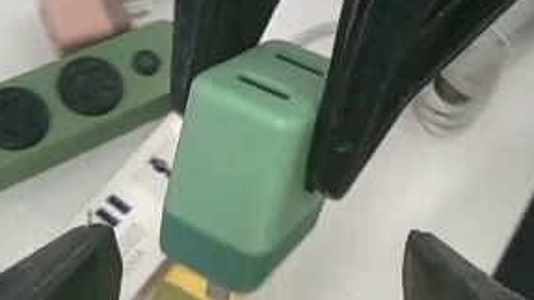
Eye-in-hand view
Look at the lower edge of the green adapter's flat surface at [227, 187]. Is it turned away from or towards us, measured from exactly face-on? Away.
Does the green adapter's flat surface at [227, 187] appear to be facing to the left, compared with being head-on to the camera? Yes.
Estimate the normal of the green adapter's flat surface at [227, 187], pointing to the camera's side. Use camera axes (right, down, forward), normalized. [-0.41, 0.33, -0.85]
